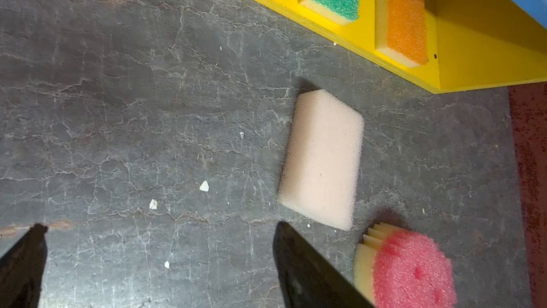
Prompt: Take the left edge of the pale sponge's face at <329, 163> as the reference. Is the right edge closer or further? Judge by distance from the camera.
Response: Further

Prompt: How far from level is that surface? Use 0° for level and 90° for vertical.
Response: 3°

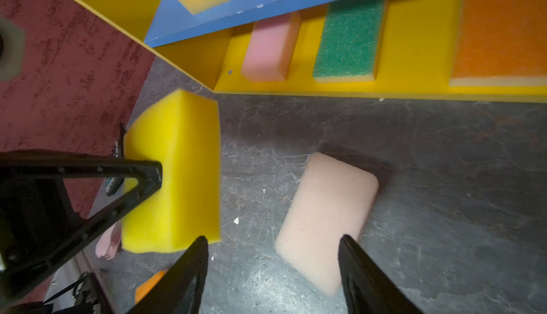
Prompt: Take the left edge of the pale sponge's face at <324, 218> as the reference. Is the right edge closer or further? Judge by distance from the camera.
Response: Closer

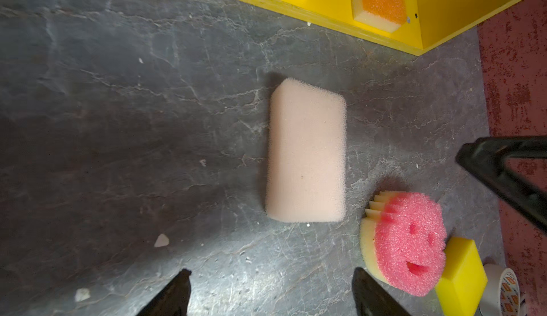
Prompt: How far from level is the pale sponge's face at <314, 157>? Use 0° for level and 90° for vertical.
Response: 3°

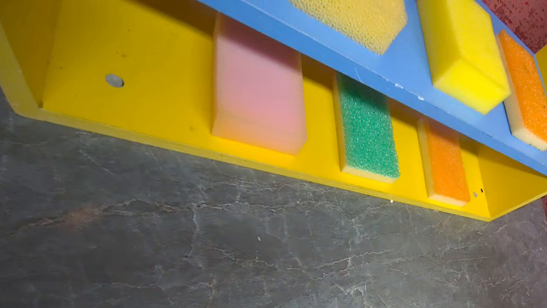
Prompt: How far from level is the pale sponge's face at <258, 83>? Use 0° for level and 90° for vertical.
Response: 1°

